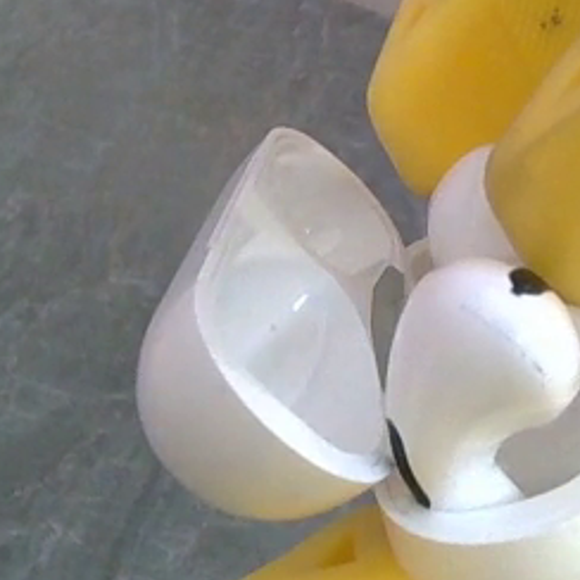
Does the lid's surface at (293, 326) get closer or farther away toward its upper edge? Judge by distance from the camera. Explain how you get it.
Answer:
Normal (right, down, forward): x=0.54, y=-0.69, z=-0.49
Result: Farther away
